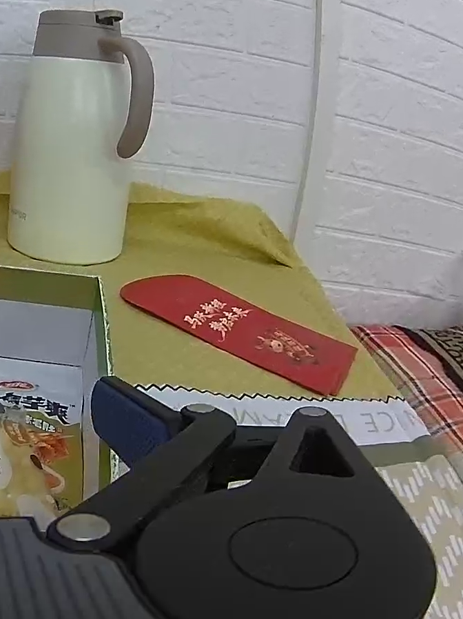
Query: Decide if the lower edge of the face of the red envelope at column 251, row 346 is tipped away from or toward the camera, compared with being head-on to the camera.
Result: toward
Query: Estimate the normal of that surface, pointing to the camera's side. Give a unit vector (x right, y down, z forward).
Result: [0.23, -0.89, -0.39]
